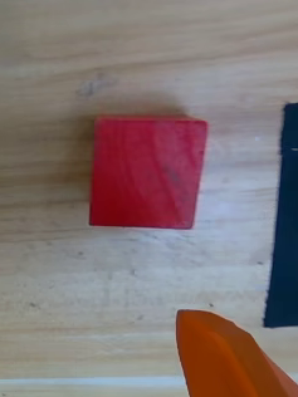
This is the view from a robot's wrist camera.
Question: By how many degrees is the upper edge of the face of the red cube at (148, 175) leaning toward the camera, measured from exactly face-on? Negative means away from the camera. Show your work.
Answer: Normal (right, down, forward): x=0.11, y=0.18, z=-0.98
Result: 8

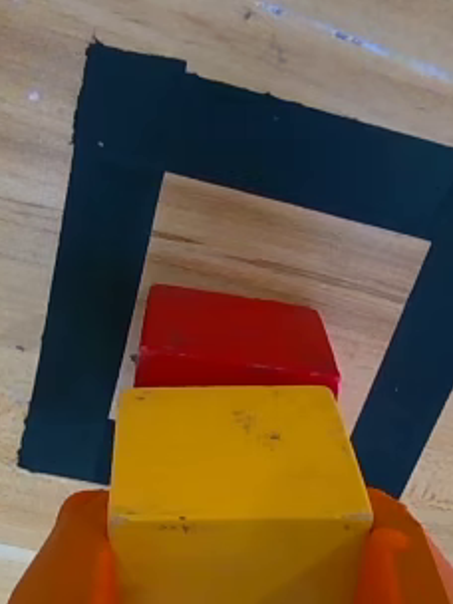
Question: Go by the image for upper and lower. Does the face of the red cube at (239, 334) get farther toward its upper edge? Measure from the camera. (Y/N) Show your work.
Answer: Normal (right, down, forward): x=0.16, y=-0.93, z=-0.34
Result: Y

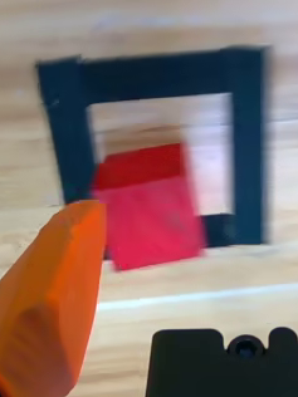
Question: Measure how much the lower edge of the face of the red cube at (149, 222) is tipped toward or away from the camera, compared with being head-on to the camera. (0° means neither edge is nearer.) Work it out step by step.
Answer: Normal (right, down, forward): x=-0.02, y=0.45, z=-0.89
Result: away by 29 degrees

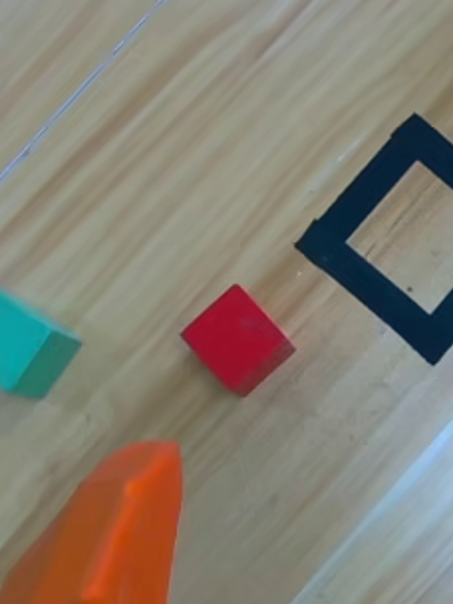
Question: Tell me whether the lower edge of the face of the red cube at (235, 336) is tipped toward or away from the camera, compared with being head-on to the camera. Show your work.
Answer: Normal (right, down, forward): x=-0.22, y=-0.19, z=-0.96
Result: toward

